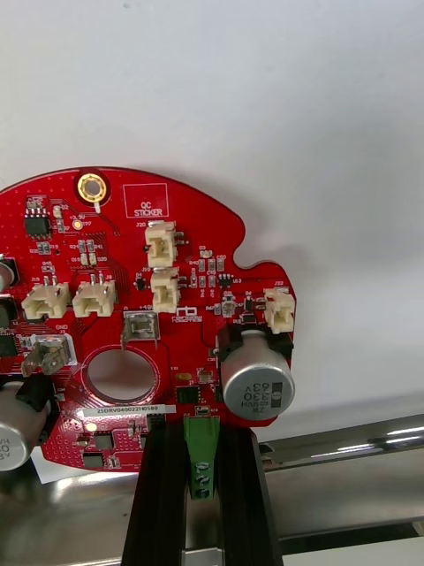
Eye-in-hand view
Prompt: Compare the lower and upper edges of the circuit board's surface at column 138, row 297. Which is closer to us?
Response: The upper edge

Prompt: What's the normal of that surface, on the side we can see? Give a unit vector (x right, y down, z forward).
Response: x=0.07, y=0.39, z=-0.92

